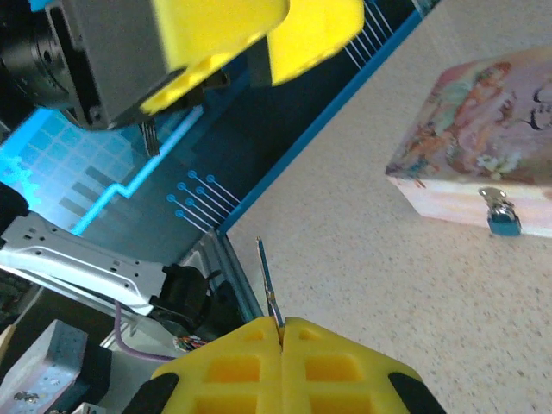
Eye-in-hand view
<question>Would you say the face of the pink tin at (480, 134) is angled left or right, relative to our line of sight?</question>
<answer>left</answer>
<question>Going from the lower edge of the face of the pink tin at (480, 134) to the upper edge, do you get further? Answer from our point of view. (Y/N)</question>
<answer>Y</answer>
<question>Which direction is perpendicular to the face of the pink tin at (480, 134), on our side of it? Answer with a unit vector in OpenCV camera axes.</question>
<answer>x=-0.65, y=-0.56, z=-0.51</answer>
